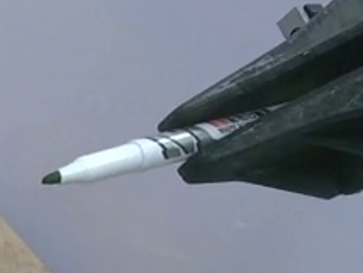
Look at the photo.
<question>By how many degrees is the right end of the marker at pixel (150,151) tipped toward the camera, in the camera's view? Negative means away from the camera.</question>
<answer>-43</answer>
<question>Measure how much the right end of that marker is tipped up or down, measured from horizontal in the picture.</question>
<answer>16° up</answer>
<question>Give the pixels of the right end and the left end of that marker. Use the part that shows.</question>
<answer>(270,116) and (41,183)</answer>
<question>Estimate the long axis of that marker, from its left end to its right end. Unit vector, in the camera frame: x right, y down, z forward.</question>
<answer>x=0.69, y=-0.17, z=0.70</answer>
